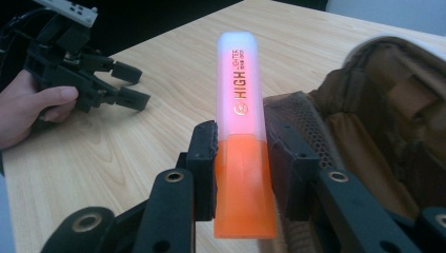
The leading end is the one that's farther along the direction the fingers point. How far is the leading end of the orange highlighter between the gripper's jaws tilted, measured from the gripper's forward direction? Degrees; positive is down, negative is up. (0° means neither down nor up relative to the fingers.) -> -49
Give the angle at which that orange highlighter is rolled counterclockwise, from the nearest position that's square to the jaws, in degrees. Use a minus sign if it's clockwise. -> 2
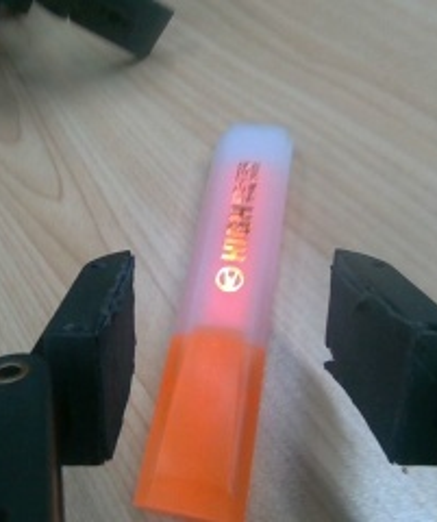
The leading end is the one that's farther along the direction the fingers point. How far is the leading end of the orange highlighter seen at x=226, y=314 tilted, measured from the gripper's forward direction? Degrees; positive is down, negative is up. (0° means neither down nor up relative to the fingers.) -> -39
